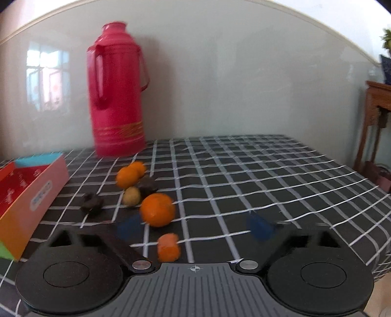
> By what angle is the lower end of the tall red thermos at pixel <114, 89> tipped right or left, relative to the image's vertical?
right by 2°
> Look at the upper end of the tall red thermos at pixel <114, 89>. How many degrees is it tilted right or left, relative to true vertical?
right by 1°
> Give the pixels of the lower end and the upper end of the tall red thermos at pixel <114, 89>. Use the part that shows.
<120, 157> and <116, 21>
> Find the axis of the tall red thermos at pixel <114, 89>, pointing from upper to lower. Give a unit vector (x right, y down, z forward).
(-0.03, 0.92, 0.39)
